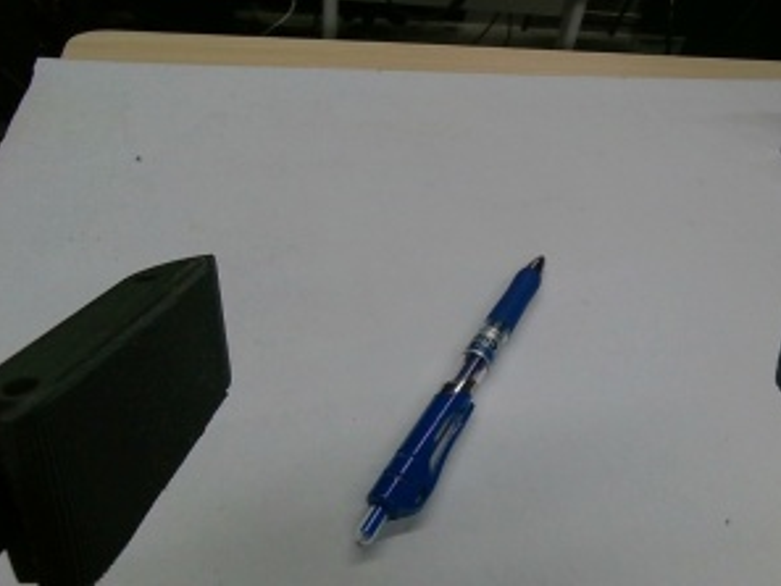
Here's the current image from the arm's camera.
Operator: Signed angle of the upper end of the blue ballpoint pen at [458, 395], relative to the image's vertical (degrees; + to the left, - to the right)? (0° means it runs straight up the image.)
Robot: -31
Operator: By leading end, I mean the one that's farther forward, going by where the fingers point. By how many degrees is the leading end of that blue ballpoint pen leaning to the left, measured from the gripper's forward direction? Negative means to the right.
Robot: -26
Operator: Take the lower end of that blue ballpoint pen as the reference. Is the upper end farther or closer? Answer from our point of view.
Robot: Farther
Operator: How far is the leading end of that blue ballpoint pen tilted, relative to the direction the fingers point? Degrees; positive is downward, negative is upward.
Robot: -21
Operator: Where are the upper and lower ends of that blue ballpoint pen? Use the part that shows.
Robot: [539, 256] and [367, 548]
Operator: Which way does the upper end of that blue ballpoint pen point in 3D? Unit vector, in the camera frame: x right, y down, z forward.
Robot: x=0.50, y=-0.60, z=0.63
